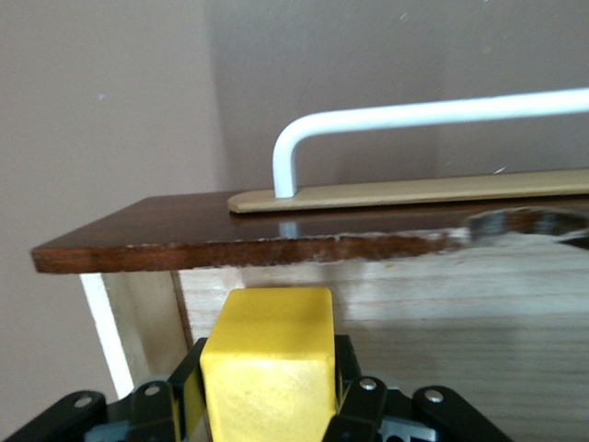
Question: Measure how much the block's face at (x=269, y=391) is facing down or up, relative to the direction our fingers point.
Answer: Down by 5 degrees

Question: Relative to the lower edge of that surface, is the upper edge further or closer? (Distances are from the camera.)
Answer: Closer

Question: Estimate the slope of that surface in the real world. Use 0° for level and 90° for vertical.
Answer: 9 degrees

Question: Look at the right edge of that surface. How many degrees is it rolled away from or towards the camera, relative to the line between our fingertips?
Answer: Towards the camera by 4 degrees

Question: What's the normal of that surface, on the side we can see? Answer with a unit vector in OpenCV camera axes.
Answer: (-0.06, 0.20, -0.98)

